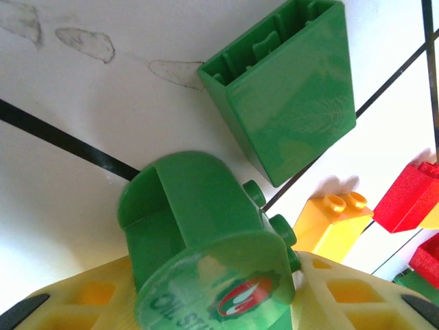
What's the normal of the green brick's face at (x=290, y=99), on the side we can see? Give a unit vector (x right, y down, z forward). [0.42, 0.52, -0.74]
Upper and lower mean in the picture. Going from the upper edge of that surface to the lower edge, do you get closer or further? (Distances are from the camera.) Further
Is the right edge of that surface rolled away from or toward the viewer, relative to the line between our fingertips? Away
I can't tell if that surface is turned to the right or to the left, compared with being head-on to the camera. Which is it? Right
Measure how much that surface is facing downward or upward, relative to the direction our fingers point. Down by 9 degrees
